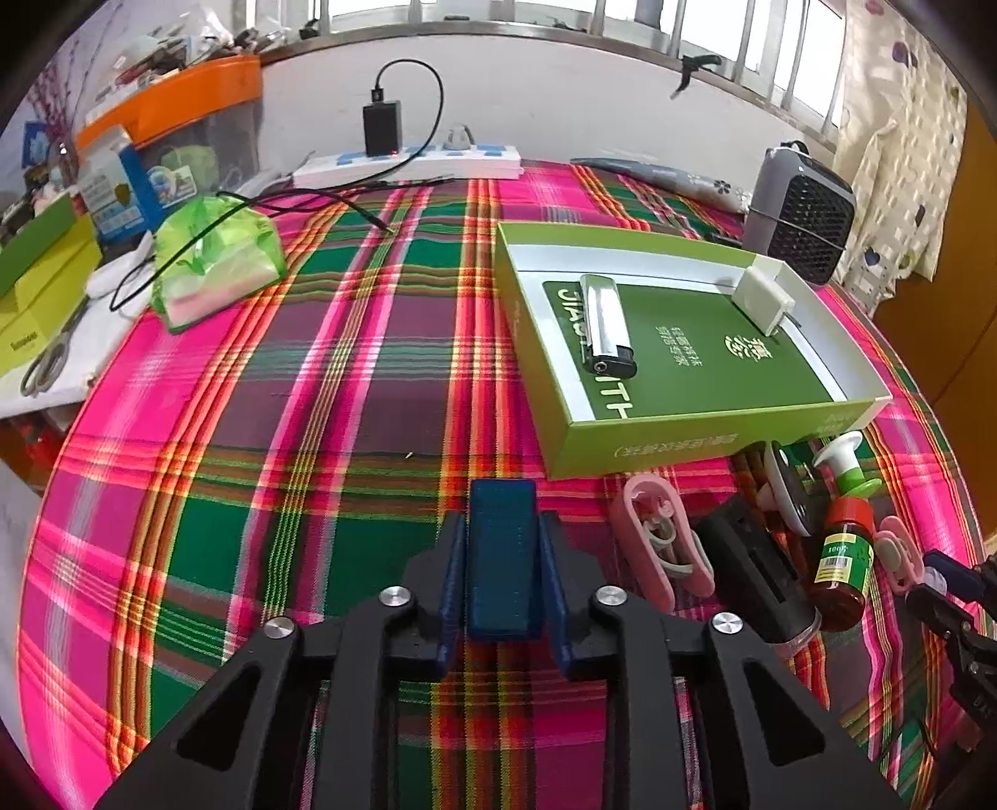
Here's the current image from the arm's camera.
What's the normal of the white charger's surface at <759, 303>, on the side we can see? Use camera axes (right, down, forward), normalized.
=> [-0.90, 0.26, -0.35]
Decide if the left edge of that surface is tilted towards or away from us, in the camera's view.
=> away from us
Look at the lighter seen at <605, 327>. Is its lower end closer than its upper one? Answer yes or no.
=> yes
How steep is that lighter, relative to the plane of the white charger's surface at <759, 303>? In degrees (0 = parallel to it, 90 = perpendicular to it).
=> 31 deg
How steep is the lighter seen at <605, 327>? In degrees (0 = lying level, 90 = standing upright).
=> 1 deg
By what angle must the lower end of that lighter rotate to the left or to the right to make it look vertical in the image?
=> turn it to the left by 9 deg
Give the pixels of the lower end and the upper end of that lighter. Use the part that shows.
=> <612, 381> and <596, 273>
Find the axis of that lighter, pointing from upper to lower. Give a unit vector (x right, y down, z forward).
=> [-0.10, 0.78, -0.62]
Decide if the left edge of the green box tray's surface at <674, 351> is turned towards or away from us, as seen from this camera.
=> towards us
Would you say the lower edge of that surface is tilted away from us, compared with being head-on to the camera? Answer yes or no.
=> no
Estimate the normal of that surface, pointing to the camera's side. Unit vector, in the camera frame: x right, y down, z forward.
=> [0.07, -0.62, -0.78]
